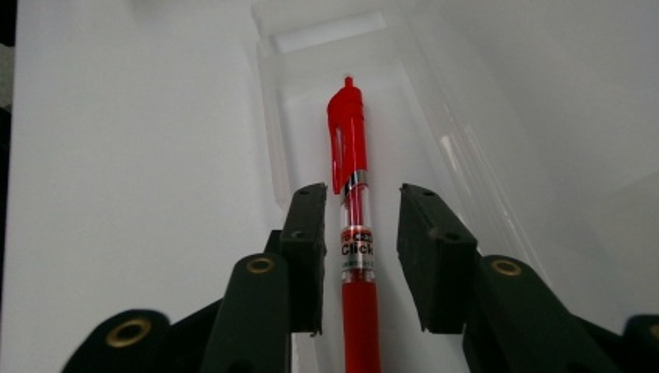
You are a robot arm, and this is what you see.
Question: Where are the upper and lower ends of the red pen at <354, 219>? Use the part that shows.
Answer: <343, 77> and <365, 372>

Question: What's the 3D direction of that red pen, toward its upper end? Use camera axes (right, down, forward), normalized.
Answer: (-0.03, -0.89, 0.46)

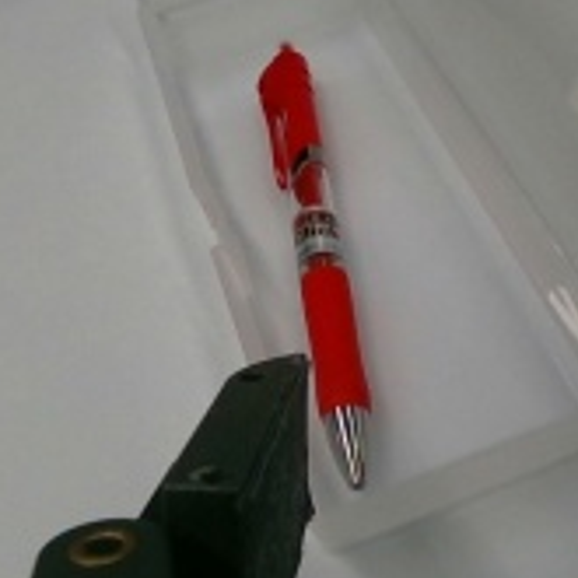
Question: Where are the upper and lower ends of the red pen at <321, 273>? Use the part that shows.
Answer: <281, 44> and <359, 487>

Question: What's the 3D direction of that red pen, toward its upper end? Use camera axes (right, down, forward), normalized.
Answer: (-0.11, -0.79, 0.60)

